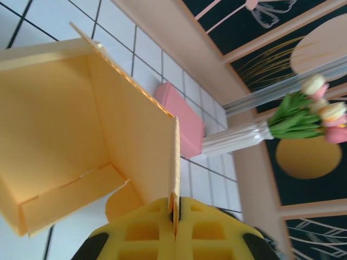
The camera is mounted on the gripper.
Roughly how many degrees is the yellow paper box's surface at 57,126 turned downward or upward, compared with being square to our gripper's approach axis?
downward by 15 deg

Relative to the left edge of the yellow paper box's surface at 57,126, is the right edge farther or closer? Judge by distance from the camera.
farther

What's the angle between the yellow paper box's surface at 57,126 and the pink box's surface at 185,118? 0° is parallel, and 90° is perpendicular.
50 deg

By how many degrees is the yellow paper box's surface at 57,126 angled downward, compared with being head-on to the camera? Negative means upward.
32

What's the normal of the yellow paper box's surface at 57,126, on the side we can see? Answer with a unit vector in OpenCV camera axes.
[0.60, 0.52, -0.60]

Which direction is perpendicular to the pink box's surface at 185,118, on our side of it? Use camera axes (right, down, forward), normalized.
[0.78, -0.31, -0.54]

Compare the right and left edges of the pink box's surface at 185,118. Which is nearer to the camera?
the left edge

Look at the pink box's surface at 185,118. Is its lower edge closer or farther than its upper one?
closer

